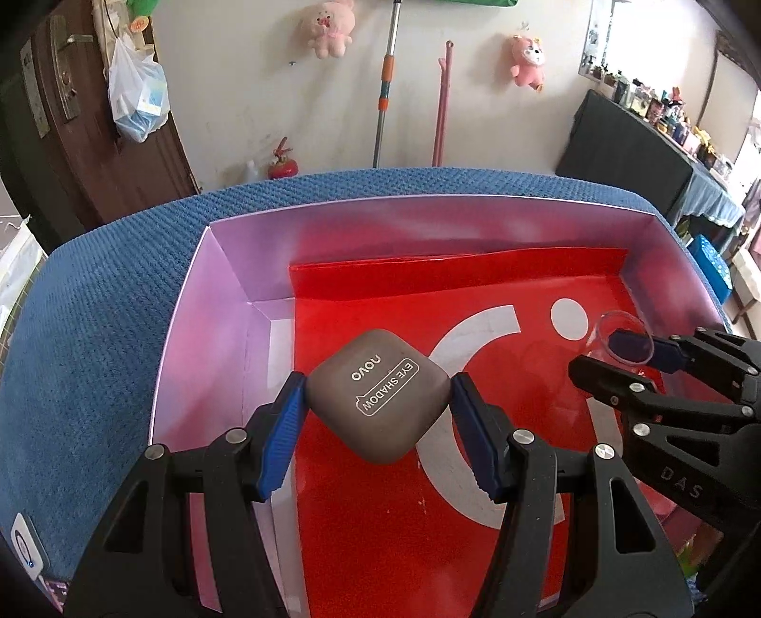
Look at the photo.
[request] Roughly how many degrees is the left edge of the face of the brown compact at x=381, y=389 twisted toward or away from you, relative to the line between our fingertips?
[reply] Toward me by 4 degrees.
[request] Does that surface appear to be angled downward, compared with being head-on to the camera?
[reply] No.
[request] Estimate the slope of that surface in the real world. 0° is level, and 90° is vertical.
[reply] 10 degrees.
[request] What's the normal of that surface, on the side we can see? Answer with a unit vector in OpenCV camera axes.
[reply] x=0.09, y=-0.67, z=-0.74
